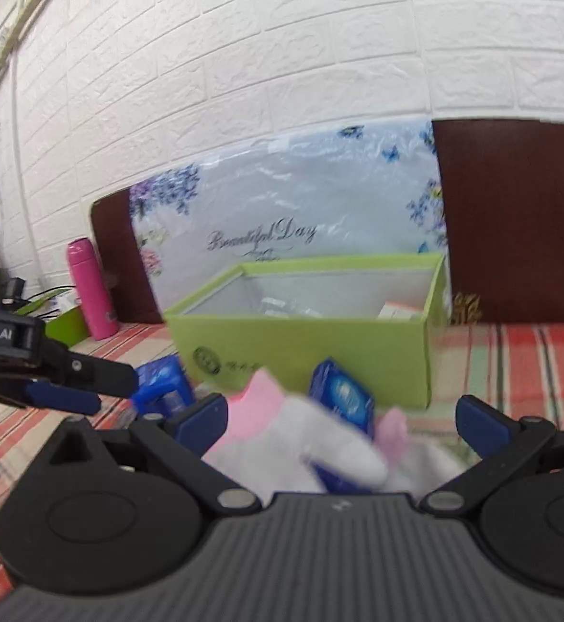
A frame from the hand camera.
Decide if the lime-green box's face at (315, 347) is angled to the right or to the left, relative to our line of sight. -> Left
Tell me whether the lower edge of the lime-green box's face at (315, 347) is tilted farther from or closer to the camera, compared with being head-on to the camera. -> Farther
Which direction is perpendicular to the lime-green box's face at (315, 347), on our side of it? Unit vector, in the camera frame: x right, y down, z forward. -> (-0.47, 0.47, -0.75)
